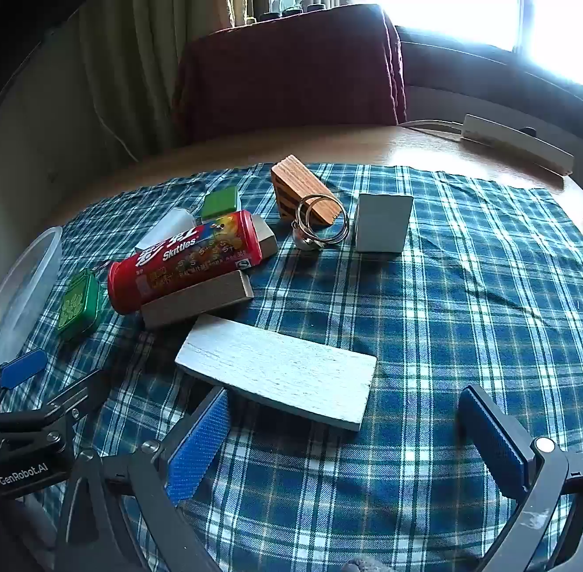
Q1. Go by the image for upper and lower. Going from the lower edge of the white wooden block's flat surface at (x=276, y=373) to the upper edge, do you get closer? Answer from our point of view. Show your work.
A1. Normal (right, down, forward): x=-0.17, y=-0.65, z=-0.74
Result: no

